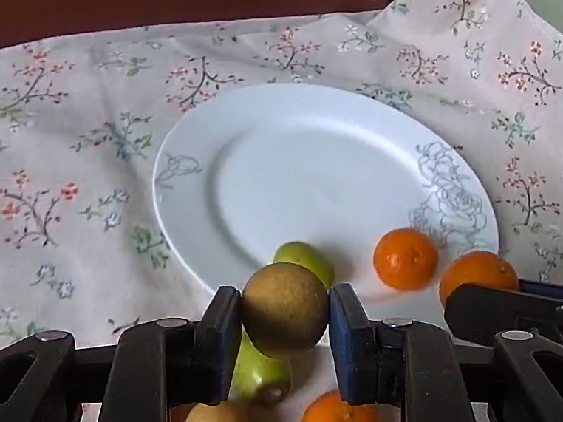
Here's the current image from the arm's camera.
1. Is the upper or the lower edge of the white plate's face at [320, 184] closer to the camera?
The lower edge.
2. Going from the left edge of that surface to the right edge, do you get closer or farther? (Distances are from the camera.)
Farther.
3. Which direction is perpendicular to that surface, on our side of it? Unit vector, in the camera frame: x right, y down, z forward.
(0.20, -0.66, -0.72)
